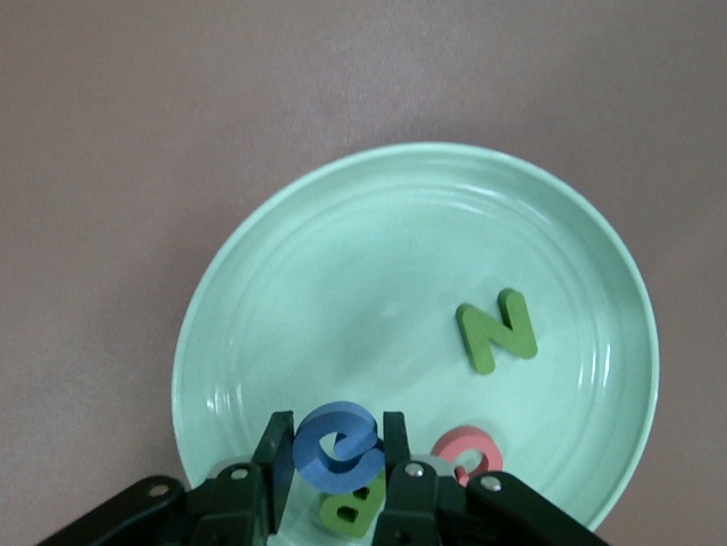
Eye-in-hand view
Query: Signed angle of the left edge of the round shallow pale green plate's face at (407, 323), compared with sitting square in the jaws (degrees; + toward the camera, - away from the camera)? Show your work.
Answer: Normal (right, down, forward): [0.08, 0.15, -0.98]
Line between the fingertips: [1.00, -0.01, 0.00]
Result: 5
